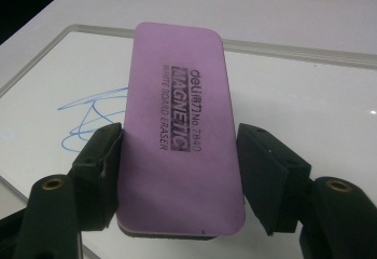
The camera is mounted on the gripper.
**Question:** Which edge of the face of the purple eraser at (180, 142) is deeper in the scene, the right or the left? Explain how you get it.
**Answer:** Normal (right, down, forward): [0.18, -0.41, -0.90]
Result: the right edge

